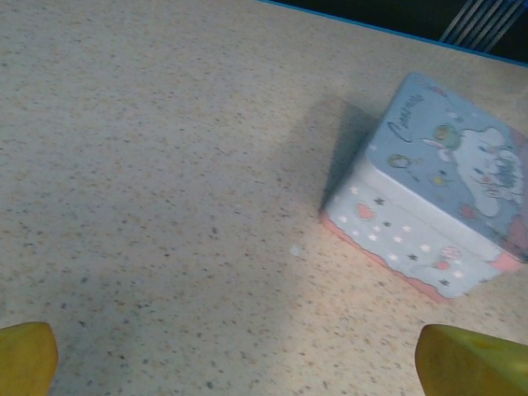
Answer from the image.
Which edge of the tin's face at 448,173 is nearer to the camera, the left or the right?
the left edge

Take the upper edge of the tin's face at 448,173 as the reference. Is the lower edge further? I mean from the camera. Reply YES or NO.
NO

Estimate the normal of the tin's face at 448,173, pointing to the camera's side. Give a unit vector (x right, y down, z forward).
[0.35, -0.59, -0.73]

